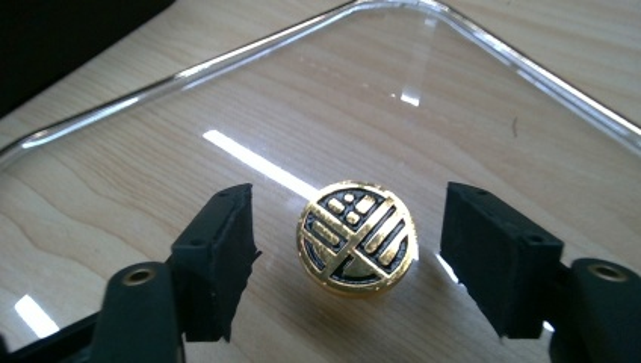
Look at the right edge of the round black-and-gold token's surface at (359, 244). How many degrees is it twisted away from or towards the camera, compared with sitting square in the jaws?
3 degrees towards the camera
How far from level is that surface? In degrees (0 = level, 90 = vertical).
3 degrees
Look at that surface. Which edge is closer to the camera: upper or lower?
The lower edge
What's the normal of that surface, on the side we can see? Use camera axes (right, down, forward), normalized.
x=-0.04, y=-0.47, z=-0.88
